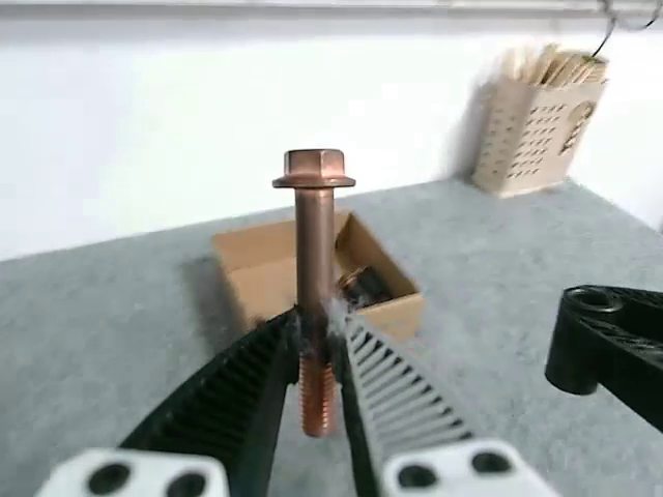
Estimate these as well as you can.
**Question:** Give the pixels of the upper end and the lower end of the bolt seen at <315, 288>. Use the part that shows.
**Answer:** <313, 149> and <316, 436>

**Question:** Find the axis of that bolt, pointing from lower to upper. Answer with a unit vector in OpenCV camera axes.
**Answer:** [-0.01, -0.99, -0.11]

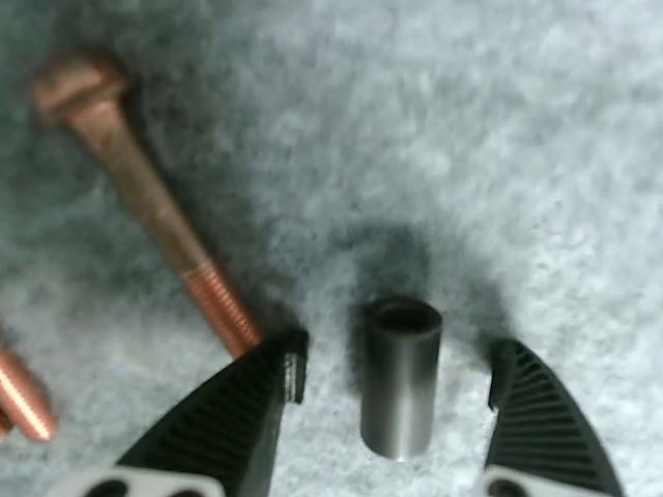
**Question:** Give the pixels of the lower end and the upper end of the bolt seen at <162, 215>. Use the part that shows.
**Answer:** <248, 349> and <60, 57>

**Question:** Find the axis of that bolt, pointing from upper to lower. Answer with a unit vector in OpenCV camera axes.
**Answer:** [0.41, 0.83, 0.37]

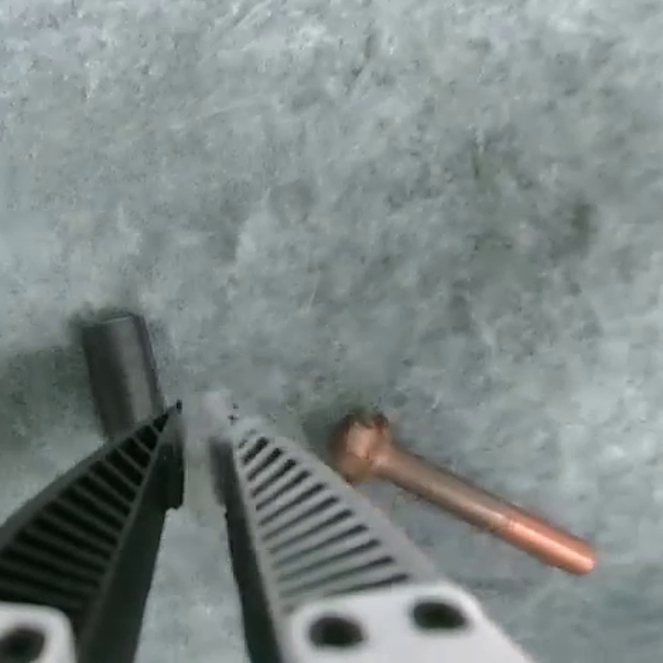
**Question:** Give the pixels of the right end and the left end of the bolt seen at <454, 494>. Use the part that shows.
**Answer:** <594, 566> and <336, 432>

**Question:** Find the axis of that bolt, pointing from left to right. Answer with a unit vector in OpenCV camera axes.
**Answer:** [0.88, 0.46, 0.13]

